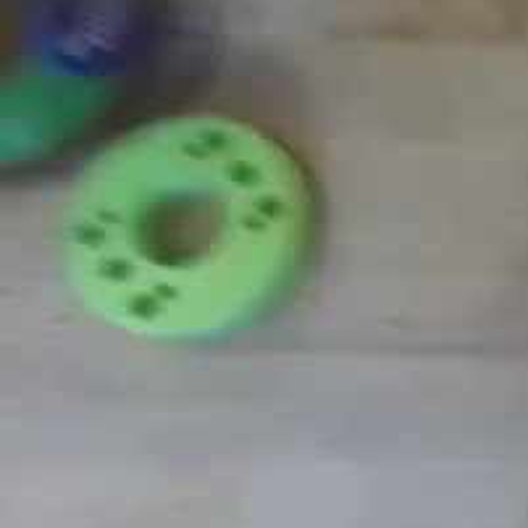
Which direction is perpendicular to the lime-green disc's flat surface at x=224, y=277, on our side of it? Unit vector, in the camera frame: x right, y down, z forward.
x=-0.43, y=-0.19, z=-0.88
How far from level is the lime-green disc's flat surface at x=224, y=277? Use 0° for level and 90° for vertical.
1°
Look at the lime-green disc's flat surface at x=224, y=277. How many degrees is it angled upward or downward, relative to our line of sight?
upward by 12°
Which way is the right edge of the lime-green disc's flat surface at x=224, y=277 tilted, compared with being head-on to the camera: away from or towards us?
towards us
